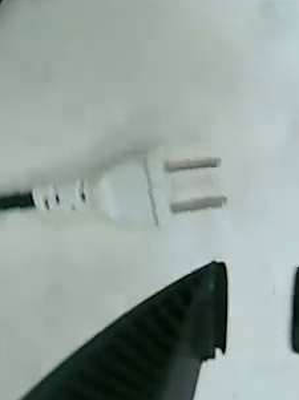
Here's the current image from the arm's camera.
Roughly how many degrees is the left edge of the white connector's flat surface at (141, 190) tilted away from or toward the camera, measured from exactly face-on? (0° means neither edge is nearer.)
8 degrees away from the camera.

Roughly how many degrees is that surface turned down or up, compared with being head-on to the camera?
13 degrees down.

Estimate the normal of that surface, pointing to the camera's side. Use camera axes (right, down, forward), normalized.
(-0.12, 0.24, -0.96)

